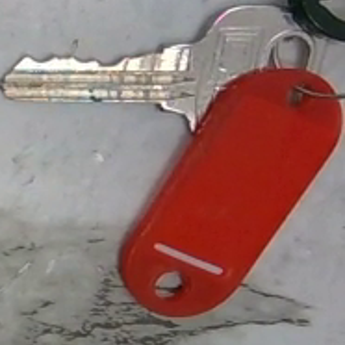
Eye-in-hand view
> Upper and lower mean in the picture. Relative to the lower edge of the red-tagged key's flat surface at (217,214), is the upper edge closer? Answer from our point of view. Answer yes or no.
yes
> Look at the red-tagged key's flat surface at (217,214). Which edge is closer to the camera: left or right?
left
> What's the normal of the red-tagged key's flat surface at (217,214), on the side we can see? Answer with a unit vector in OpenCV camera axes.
[0.31, 0.27, -0.91]
